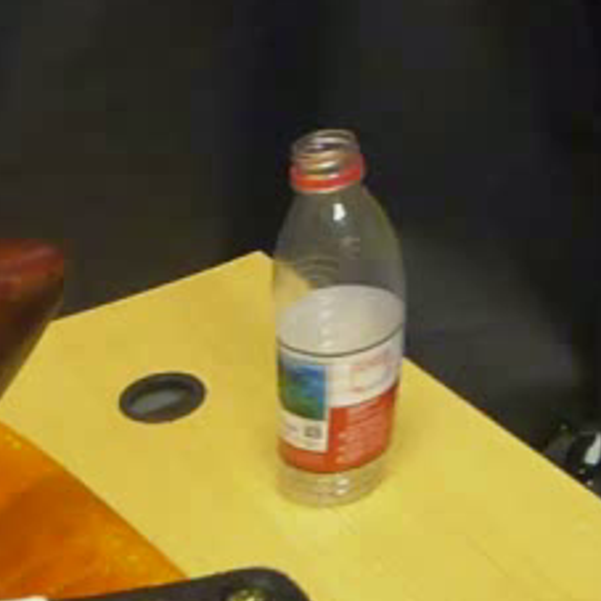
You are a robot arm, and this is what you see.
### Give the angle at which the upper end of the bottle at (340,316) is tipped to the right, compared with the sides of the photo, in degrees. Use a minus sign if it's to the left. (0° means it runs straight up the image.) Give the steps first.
Ends: upper (326,130); lower (331,502)
Result: -1

